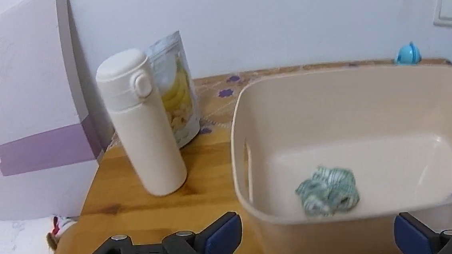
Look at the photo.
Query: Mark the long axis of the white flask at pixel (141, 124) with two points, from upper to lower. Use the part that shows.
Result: (116, 53) and (172, 192)
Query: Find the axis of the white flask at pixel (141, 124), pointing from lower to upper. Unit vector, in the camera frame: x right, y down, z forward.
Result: x=-0.18, y=-0.78, z=-0.60
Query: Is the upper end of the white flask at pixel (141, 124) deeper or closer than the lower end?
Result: Closer.
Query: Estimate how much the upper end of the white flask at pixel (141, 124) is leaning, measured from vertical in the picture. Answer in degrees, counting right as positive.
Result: -22
